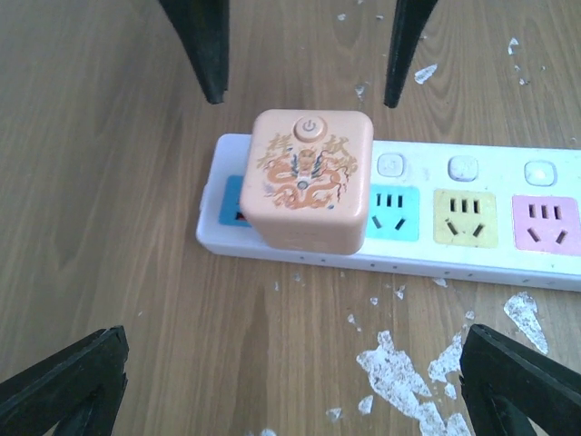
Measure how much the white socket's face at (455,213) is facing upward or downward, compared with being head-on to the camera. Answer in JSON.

{"direction": "up", "degrees": 23}

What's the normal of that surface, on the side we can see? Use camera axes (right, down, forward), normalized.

[-0.13, -0.36, -0.92]

